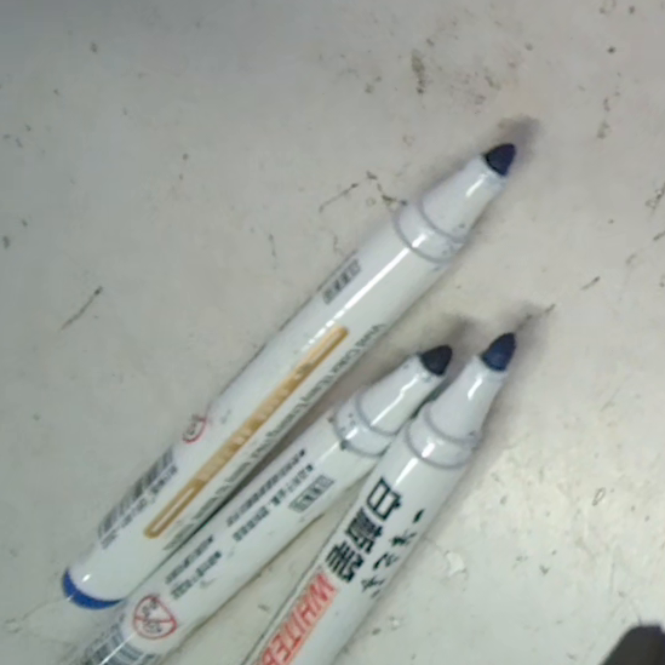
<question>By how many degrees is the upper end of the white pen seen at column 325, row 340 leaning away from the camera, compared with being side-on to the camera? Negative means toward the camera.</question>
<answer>-40</answer>
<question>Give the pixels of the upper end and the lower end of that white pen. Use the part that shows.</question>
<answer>column 514, row 147 and column 71, row 600</answer>
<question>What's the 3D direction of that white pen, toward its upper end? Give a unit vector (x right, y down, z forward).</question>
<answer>[0.54, -0.61, -0.59]</answer>
